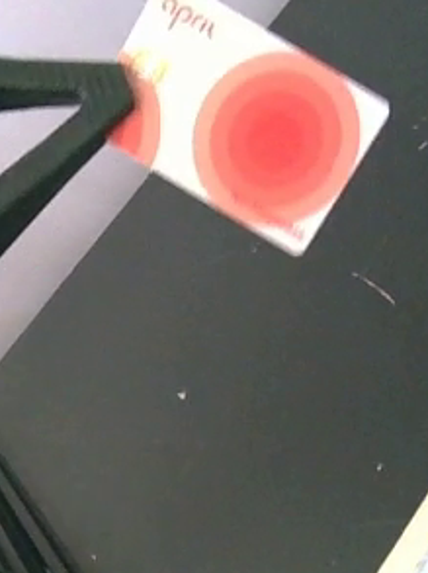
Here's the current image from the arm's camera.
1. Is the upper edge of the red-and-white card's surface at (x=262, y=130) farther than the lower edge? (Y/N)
Y
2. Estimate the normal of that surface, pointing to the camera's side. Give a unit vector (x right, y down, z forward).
x=0.05, y=-0.09, z=-0.99
